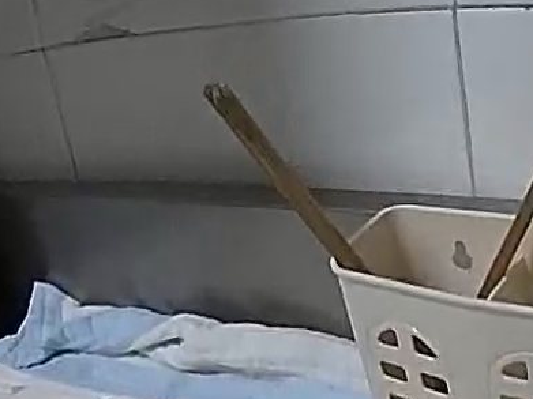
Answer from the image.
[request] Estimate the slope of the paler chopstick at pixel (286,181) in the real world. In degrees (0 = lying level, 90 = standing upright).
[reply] 66 degrees
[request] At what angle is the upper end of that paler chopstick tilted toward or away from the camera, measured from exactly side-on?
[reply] 25 degrees toward
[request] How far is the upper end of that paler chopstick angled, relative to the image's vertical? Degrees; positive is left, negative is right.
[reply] 38
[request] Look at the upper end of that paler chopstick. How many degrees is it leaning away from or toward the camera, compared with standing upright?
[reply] 6 degrees toward
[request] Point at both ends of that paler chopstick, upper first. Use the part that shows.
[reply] (210,83) and (363,278)
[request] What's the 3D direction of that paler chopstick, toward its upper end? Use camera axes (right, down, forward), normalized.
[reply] x=-0.58, y=-0.70, z=-0.42
